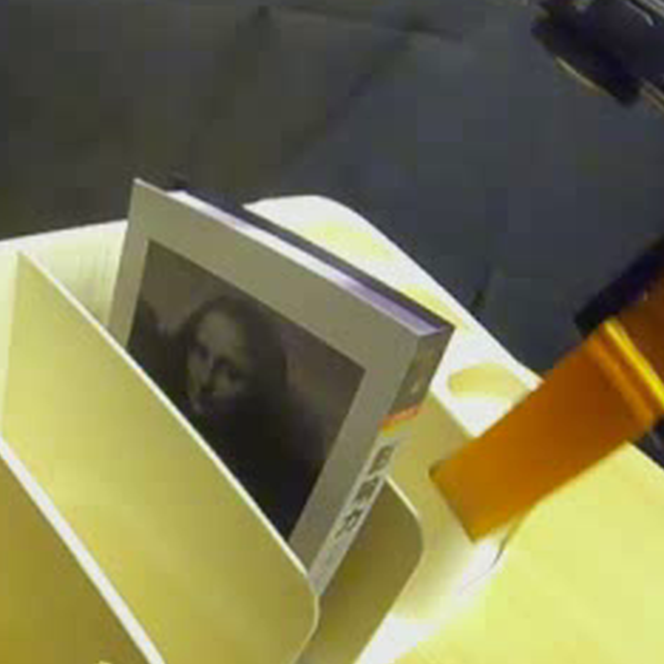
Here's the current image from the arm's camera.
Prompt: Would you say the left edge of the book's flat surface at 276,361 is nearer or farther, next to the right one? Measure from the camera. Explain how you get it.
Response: Normal (right, down, forward): x=-0.60, y=0.09, z=-0.80
Result: farther

